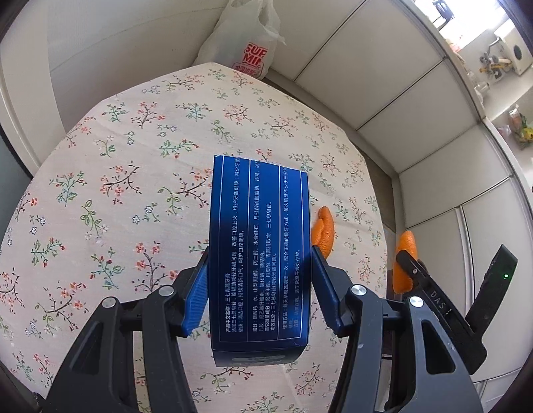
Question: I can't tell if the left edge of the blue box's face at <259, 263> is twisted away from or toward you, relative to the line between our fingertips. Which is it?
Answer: Toward

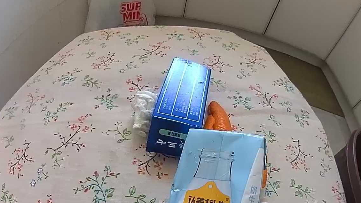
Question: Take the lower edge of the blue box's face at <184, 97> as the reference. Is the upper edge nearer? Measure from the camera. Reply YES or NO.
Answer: NO

